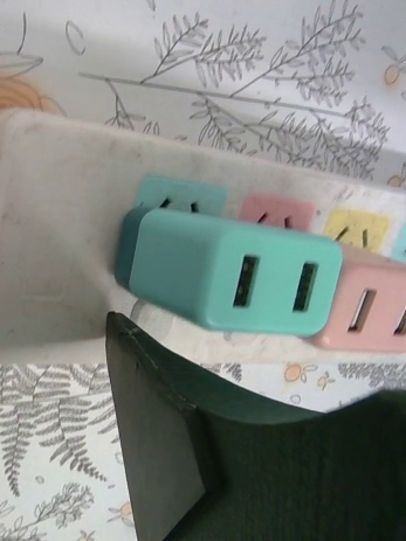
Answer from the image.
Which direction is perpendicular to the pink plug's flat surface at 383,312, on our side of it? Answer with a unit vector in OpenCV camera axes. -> x=0.59, y=0.31, z=-0.75
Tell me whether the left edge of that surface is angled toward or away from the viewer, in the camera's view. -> toward
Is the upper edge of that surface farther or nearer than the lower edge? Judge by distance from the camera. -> nearer
